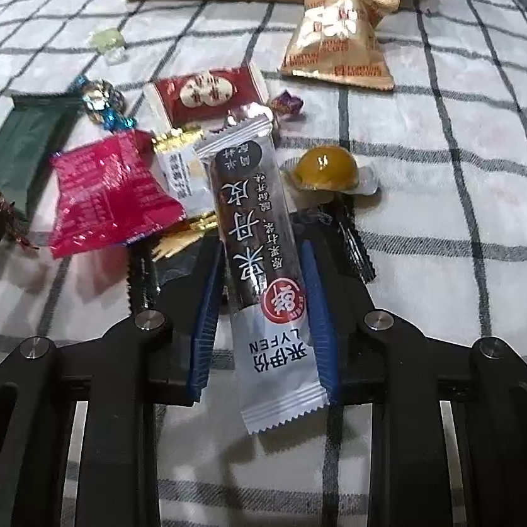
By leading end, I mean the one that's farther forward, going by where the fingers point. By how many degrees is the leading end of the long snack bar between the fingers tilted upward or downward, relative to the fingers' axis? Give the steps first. Ends: upper (237, 114); lower (286, 429)
Axis, lower to upper (right, down, forward): [-0.14, -0.88, 0.45]
Fingers: [0.00, -0.54, 0.84]
Result: 30 degrees up
